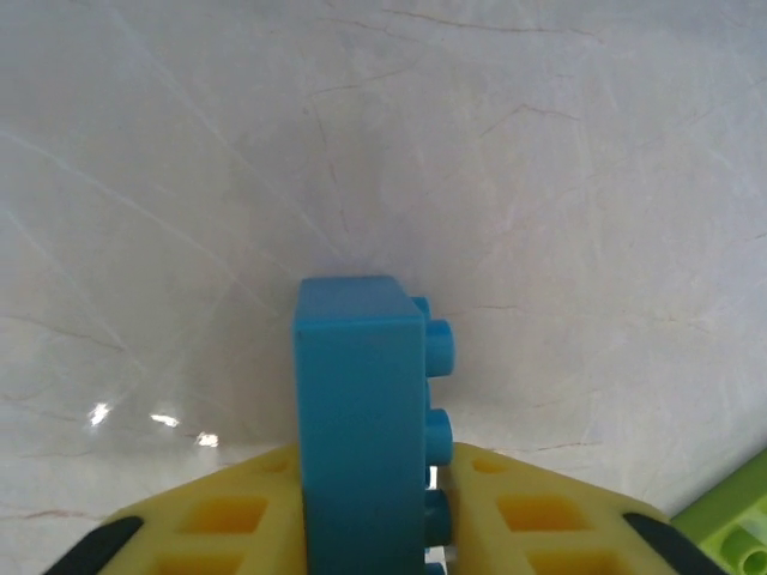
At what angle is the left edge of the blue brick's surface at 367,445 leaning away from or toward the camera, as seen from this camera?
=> 7° toward
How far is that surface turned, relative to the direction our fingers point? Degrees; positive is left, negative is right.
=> -7
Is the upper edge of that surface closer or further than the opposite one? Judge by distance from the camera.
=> closer
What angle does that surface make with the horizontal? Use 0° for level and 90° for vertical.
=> 1°
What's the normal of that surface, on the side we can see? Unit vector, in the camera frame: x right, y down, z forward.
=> x=0.14, y=0.20, z=-0.97
